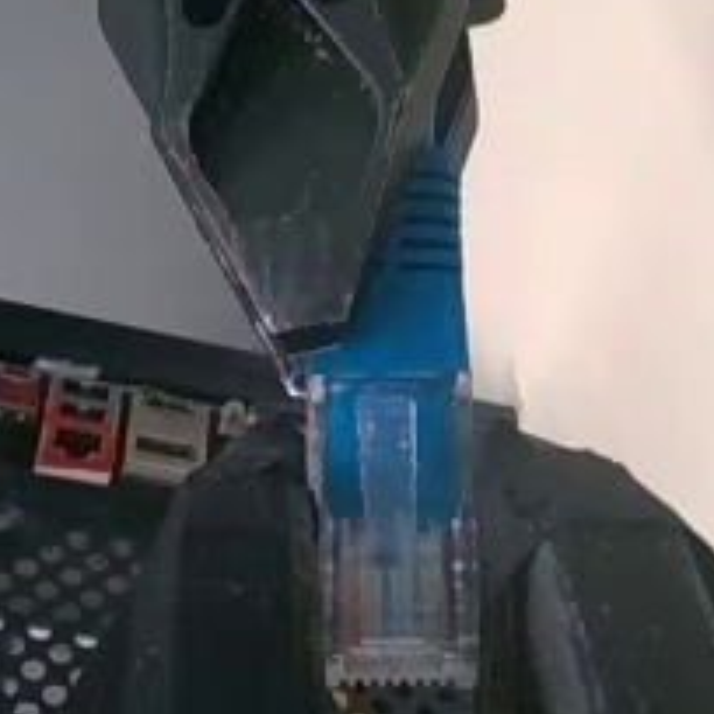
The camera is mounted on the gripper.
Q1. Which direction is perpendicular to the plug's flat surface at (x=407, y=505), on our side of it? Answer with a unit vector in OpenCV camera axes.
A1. [-0.22, -0.41, -0.88]

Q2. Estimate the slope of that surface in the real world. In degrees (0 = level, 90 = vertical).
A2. 60 degrees

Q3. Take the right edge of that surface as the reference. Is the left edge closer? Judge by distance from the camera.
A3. no

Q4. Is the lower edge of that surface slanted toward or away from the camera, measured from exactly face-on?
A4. toward

